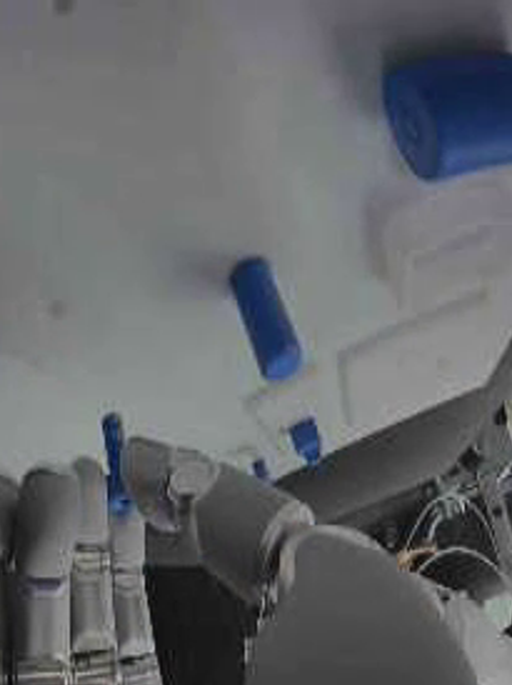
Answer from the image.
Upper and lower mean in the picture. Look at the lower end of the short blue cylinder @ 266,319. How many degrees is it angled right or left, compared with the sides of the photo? 22° right
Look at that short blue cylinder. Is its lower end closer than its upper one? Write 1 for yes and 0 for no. 1
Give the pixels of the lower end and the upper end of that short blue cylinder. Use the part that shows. 288,377 and 241,260
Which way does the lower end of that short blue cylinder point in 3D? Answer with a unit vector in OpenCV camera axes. x=0.33, y=0.76, z=-0.56
